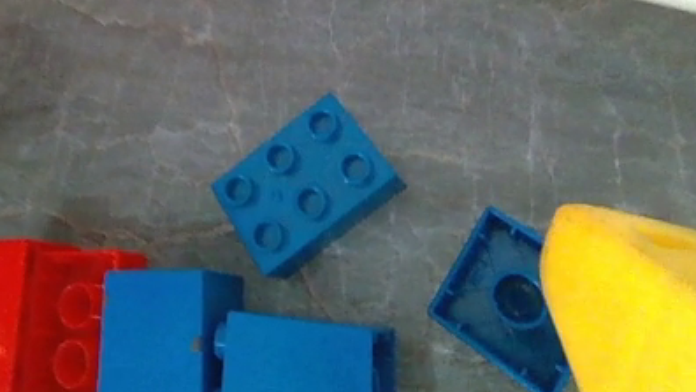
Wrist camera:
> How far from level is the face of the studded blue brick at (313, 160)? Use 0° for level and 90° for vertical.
2°
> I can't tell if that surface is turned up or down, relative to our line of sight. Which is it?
up
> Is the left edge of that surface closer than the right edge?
no
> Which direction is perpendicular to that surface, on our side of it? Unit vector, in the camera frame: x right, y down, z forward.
x=-0.21, y=-0.14, z=-0.97
